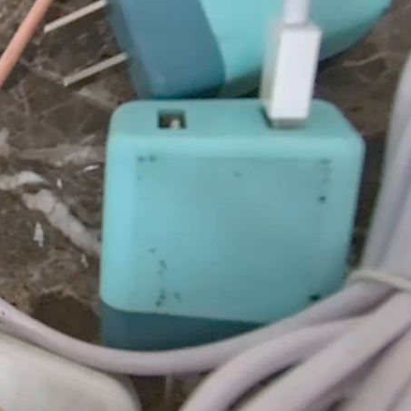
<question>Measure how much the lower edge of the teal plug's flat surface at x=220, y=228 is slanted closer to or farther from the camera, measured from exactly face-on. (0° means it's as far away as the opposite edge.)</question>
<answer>farther by 12 degrees</answer>
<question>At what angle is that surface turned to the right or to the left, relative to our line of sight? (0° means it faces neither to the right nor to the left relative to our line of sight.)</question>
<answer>right by 5 degrees</answer>
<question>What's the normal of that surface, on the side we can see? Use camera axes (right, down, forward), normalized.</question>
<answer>x=0.07, y=0.17, z=-0.98</answer>
